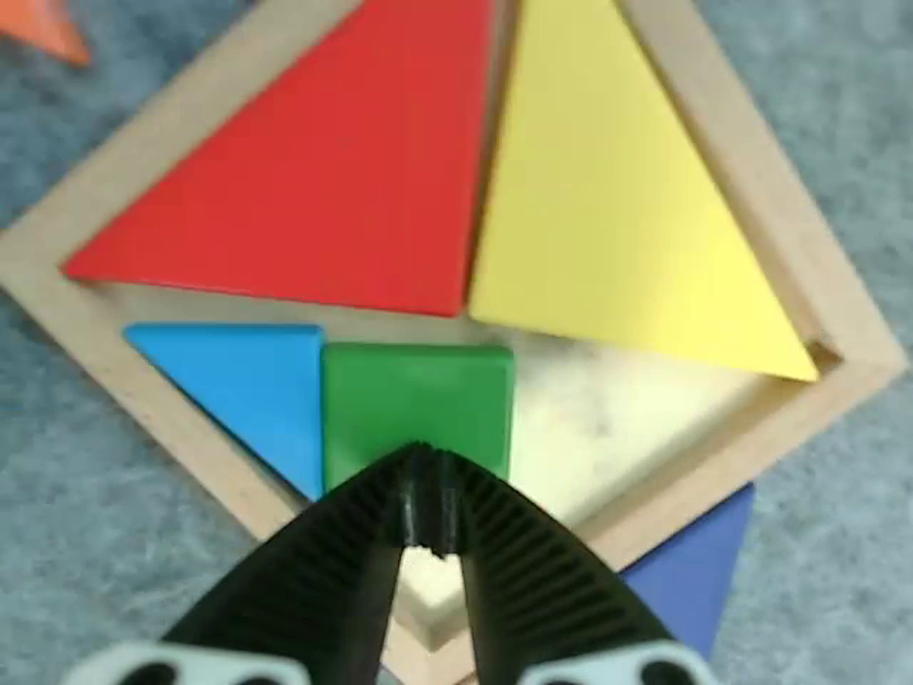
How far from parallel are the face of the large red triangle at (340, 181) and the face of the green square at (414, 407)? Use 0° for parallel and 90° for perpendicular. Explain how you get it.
Normal (right, down, forward): (0.03, 0.23, -0.97)
Other normal: (0.05, 0.27, -0.96)
Result: 3°
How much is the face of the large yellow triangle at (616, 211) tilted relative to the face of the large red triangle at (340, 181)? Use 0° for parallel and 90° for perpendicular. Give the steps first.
Normal (right, down, forward): (0.05, 0.23, -0.97)
Other normal: (0.03, 0.23, -0.97)
Result: 2°
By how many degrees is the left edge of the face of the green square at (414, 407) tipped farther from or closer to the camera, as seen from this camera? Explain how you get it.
Normal (right, down, forward): (0.05, 0.27, -0.96)
Result: 0°
